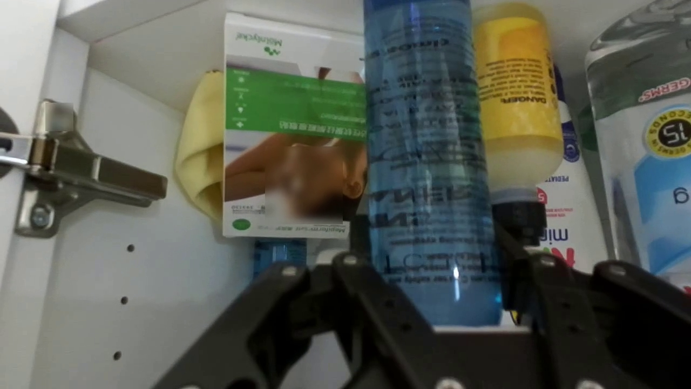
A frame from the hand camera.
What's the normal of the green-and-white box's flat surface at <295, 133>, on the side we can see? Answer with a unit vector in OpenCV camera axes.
(0.16, 0.72, -0.68)
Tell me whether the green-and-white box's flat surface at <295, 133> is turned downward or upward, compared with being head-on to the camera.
Down.
